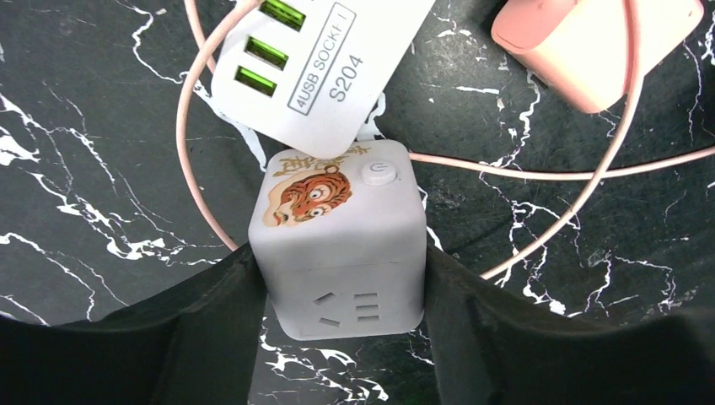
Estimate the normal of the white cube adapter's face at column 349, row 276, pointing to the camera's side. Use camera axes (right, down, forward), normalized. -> (0.03, 0.55, -0.83)
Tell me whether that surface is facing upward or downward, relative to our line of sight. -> Downward.
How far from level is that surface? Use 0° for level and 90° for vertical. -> 0°.
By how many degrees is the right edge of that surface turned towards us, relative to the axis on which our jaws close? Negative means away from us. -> -1
